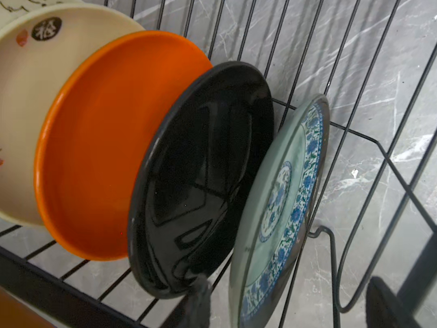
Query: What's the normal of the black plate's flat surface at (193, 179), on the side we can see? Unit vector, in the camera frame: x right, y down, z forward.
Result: (0.82, 0.31, -0.49)
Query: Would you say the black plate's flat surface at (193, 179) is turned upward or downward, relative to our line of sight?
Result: down
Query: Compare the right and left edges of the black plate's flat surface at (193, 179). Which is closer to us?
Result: left
